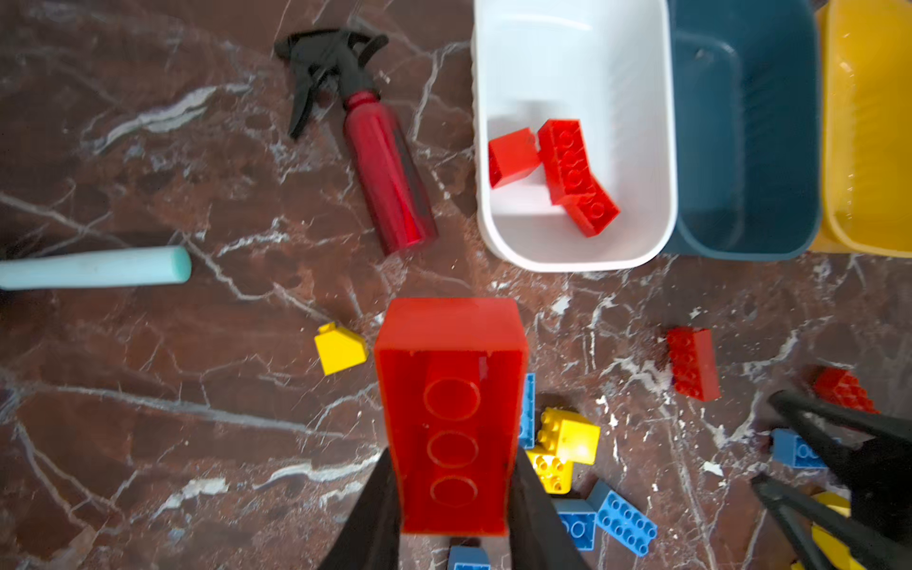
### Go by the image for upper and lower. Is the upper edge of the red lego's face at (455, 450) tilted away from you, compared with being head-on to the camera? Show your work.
Normal (right, down, forward): [-0.03, 0.43, -0.90]
Result: nope

